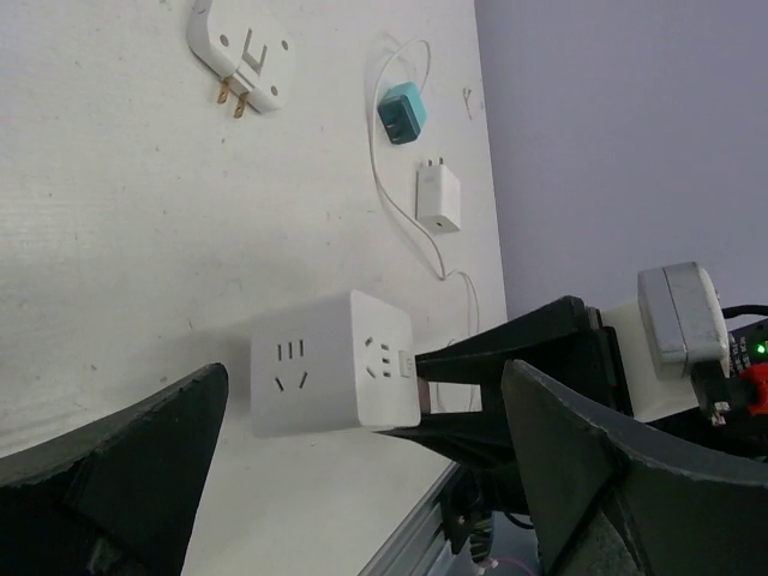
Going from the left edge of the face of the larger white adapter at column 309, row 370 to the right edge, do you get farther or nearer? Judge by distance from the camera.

nearer

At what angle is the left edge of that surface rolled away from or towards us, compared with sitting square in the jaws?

away by 26°

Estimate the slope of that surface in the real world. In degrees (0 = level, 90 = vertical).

87°

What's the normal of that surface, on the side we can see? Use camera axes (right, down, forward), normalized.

x=-0.45, y=-0.24, z=-0.86

